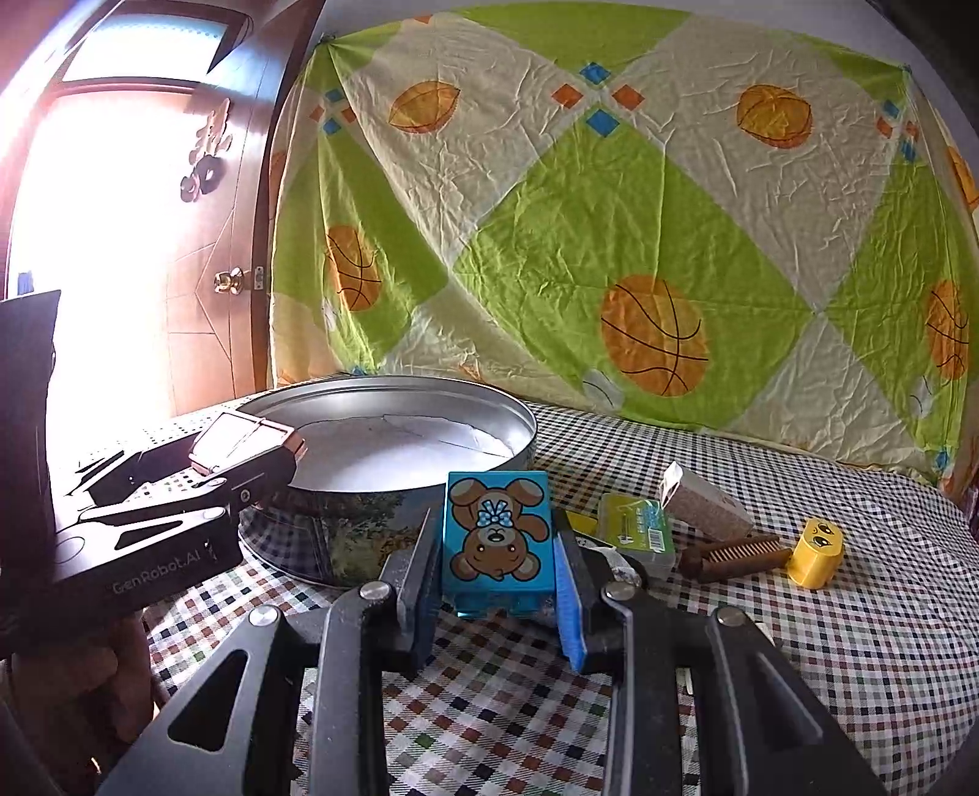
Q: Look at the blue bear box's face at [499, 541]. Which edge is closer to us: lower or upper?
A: The lower edge.
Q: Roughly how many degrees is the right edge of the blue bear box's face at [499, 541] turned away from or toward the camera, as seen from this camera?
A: 0°.
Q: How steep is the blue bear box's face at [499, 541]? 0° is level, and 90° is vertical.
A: 34°.
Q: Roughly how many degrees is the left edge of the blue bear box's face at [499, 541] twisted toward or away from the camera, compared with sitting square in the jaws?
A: Away from the camera by 1°.
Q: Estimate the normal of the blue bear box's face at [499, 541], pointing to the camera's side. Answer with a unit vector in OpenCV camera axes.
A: (-0.02, -0.64, -0.77)
